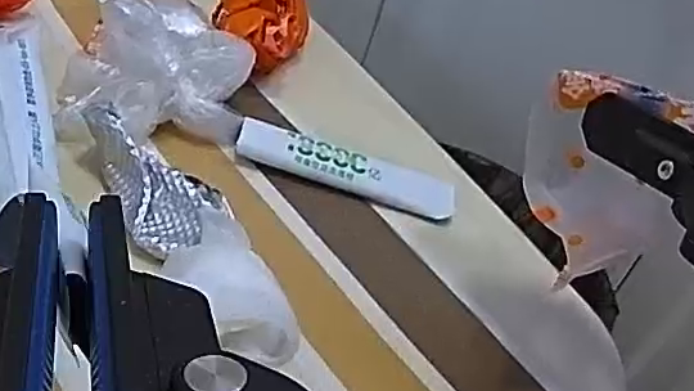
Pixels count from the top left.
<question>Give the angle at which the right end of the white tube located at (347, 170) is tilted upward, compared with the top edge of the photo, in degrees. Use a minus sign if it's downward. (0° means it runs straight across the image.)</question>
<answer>-18</answer>
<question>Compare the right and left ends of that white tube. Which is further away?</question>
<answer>right</answer>
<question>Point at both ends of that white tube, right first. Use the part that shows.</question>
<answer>(455, 205) and (238, 134)</answer>
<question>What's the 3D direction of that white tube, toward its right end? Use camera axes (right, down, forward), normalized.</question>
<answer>(0.93, 0.31, 0.19)</answer>
